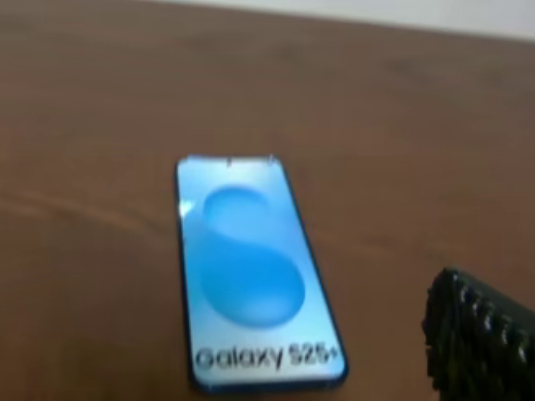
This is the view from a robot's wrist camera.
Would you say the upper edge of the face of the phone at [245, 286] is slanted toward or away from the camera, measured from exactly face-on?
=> Away.
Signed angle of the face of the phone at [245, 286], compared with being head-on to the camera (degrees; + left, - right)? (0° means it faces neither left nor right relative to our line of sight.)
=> -9
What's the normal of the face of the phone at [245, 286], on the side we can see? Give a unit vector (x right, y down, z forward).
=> (0.15, -0.71, -0.68)
